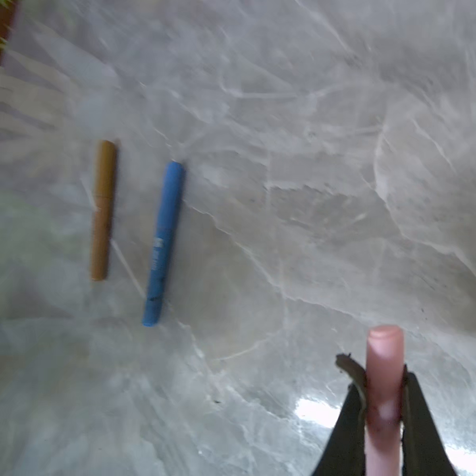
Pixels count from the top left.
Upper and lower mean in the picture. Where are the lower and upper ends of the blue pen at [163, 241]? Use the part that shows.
[149, 326] and [176, 161]

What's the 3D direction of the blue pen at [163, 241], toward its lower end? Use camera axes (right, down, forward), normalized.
(-0.13, 0.99, -0.04)

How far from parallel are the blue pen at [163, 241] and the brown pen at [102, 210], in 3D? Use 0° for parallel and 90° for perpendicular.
11 degrees

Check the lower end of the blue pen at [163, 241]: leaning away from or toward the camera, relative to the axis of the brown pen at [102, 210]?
away

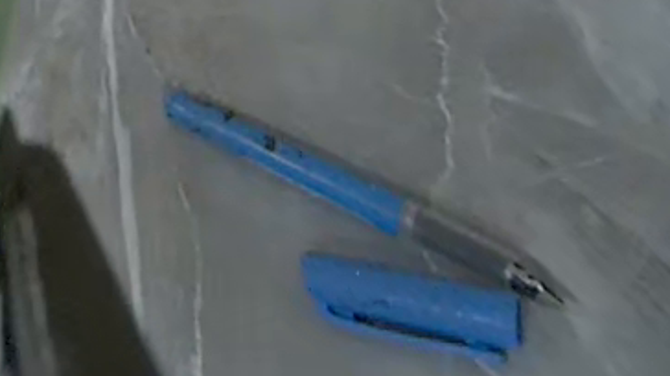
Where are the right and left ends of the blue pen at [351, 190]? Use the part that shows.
[563, 293] and [166, 99]

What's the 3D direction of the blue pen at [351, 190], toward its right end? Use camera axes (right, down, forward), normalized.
(0.90, 0.34, -0.28)

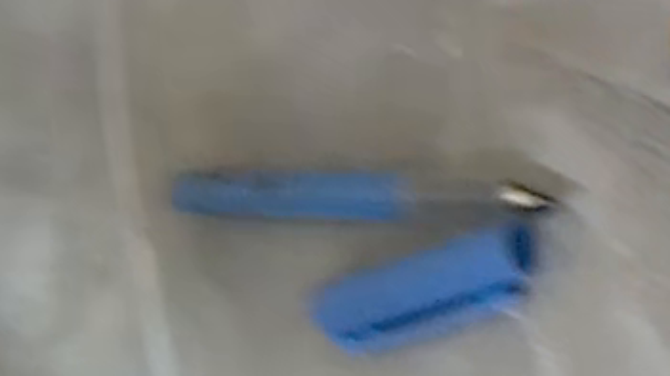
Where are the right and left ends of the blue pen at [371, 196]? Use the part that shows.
[554, 197] and [171, 195]

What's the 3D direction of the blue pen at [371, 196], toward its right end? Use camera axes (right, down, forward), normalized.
(0.76, 0.02, -0.64)

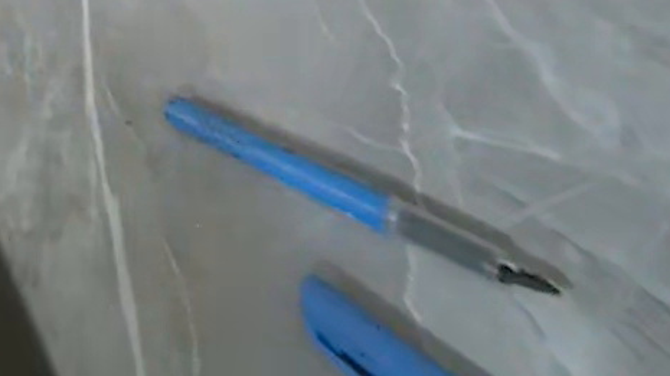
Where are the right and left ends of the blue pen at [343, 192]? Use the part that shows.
[560, 294] and [165, 108]

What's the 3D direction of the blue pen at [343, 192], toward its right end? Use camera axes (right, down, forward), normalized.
(0.87, 0.30, -0.38)

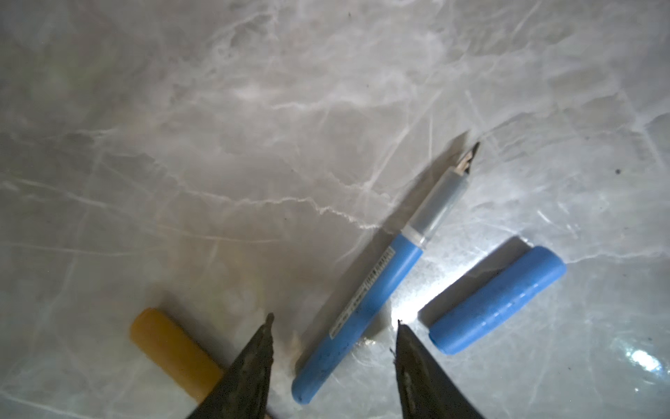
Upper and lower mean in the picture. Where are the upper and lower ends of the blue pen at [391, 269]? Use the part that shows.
[481, 144] and [295, 401]

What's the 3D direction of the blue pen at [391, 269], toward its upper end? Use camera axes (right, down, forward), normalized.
(0.59, -0.80, -0.07)

